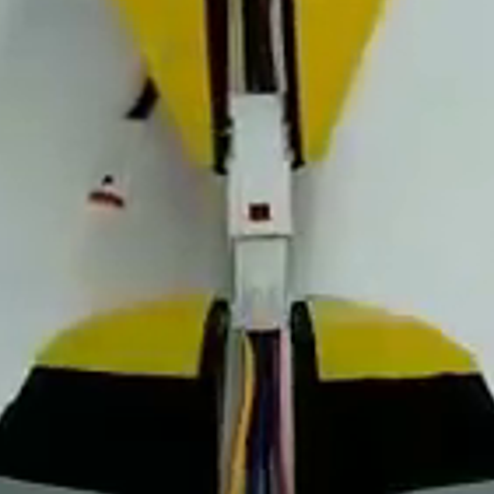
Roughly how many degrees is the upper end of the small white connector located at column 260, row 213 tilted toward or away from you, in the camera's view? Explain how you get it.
Ends: upper column 256, row 95; lower column 263, row 331
Axis, lower to upper (right, down, forward): x=-0.03, y=-0.99, z=-0.15
Result: toward by 6°

